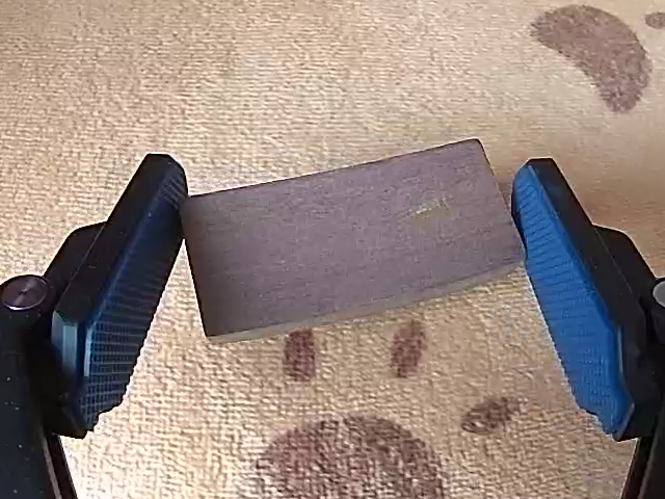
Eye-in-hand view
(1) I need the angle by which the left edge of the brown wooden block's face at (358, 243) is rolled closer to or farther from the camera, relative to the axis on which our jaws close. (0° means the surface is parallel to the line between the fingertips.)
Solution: 5 degrees closer to the camera
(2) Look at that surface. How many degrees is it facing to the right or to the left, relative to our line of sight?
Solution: 7 degrees to the right
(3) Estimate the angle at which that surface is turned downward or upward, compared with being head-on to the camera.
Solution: 12 degrees upward
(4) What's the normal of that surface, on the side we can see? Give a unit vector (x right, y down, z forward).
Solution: (0.08, -0.20, -0.98)
